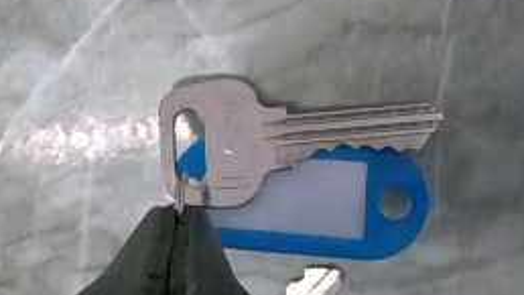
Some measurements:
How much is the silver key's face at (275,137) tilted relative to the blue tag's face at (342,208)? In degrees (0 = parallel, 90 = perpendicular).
8°.
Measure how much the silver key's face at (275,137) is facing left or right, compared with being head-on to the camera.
Left by 7°.
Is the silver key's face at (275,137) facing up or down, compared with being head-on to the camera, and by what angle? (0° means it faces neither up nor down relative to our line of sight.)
Down by 13°.
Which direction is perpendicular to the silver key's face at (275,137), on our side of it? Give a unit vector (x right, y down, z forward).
(-0.14, 0.23, -0.96)
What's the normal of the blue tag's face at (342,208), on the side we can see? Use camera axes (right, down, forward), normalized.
(-0.11, 0.36, -0.93)
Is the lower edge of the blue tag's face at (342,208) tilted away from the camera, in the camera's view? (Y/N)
Y
